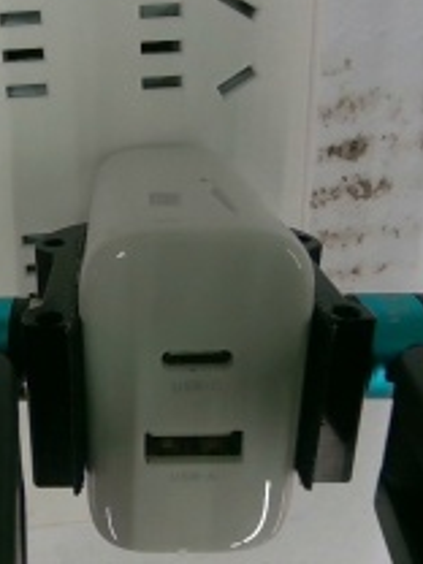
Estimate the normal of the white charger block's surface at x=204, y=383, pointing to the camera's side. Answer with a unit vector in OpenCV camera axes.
x=0.21, y=0.37, z=-0.90
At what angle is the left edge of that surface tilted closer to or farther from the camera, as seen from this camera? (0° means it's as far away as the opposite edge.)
13 deg closer
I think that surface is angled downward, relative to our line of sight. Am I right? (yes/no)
yes
